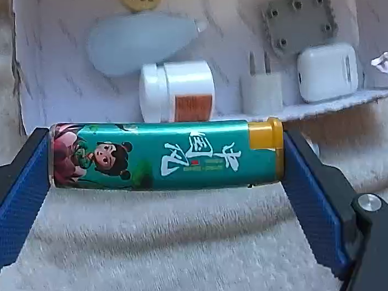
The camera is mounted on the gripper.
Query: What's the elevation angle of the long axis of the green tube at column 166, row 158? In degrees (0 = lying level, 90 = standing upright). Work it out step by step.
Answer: Ends: right column 283, row 151; left column 49, row 155
Axis, left to right (right, down, forward): (1.00, -0.03, 0.08)
Up: (0.15, -0.32, -0.94)
Result: 5 deg
